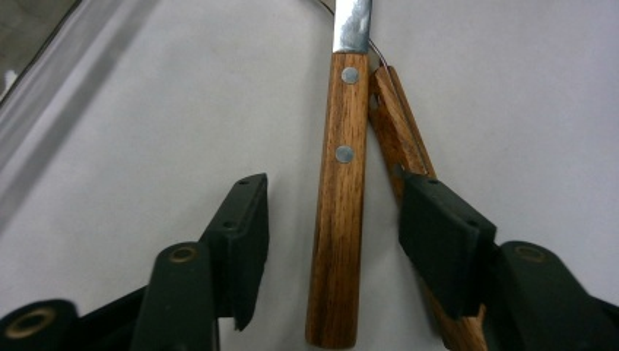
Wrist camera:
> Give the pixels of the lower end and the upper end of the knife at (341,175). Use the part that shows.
(330,348) and (352,0)
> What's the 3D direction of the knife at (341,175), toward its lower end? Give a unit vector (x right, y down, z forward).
(-0.07, 0.99, -0.13)
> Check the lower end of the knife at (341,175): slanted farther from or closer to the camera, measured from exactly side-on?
Closer.
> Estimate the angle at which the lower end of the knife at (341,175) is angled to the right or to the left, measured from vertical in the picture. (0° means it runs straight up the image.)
4° left.
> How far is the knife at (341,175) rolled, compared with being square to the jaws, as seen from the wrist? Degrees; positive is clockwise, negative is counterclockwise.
5
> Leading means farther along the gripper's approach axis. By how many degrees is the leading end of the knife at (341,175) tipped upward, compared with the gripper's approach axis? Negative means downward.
65
